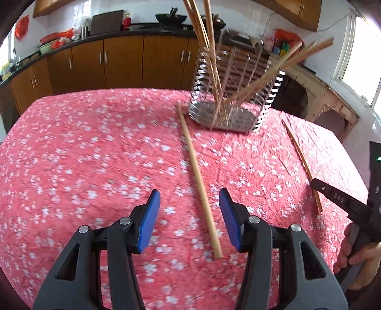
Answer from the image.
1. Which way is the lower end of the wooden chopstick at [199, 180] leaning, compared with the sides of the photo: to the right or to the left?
to the right
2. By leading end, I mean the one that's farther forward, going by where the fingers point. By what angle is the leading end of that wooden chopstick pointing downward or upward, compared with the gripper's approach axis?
35 degrees upward
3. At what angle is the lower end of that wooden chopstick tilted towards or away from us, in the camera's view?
40 degrees towards us
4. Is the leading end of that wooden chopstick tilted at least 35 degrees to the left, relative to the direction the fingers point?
no
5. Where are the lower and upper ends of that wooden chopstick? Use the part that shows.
[219, 258] and [178, 102]
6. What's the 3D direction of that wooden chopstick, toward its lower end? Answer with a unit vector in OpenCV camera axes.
[0.19, 0.76, -0.63]
